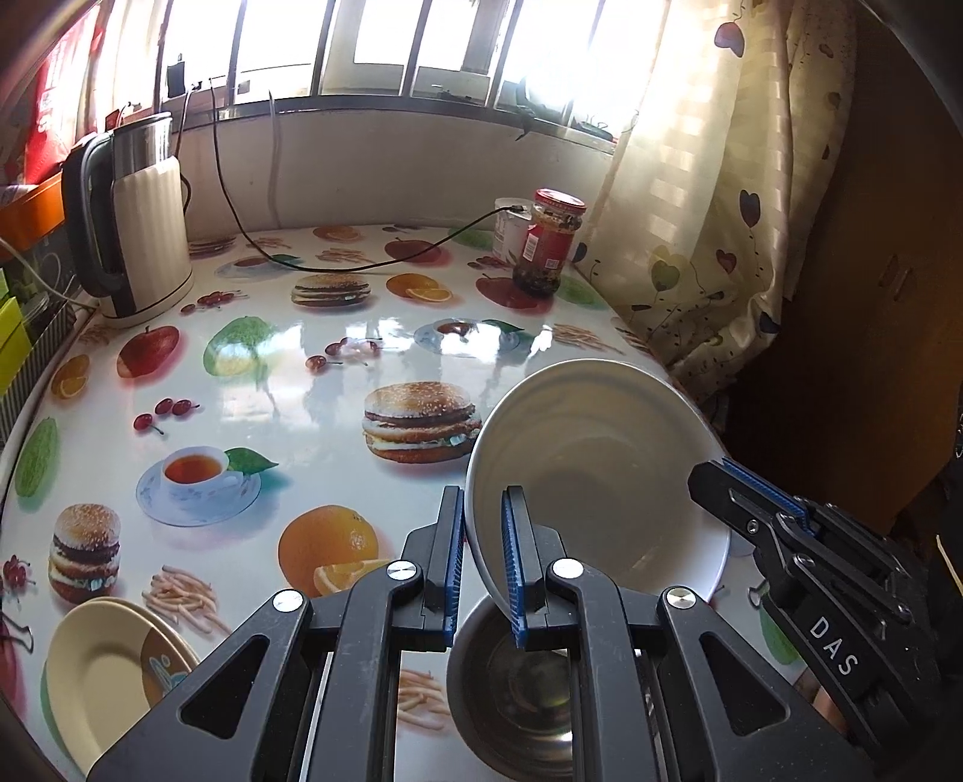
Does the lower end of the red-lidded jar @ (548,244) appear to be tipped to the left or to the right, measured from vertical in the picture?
left
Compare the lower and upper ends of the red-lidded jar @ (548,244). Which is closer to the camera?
upper
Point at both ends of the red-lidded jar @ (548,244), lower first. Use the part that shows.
(532,296) and (563,192)
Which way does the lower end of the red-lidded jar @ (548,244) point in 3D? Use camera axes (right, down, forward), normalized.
[-0.19, 0.71, 0.68]
